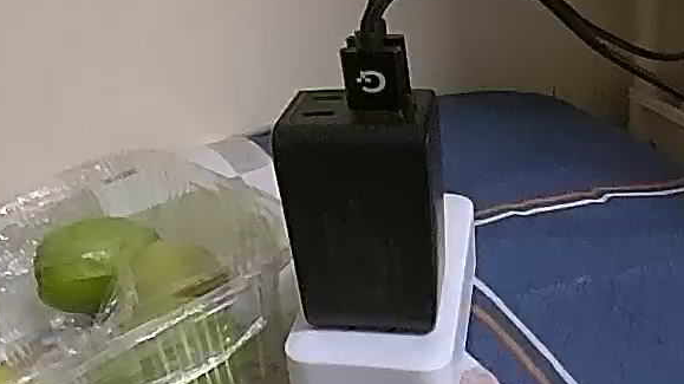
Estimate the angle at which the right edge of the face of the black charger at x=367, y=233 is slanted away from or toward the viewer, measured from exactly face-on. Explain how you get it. Normal (right, down, forward): [-0.13, 0.45, -0.88]
Result: toward by 7°
